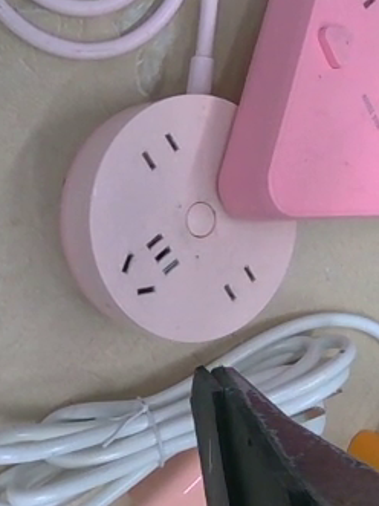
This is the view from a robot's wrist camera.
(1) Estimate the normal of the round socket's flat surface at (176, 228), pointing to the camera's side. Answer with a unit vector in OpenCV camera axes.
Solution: x=0.53, y=0.06, z=-0.85
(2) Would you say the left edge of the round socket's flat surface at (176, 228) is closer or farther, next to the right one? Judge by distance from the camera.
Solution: Closer
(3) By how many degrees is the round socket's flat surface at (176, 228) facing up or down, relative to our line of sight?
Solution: 2° down
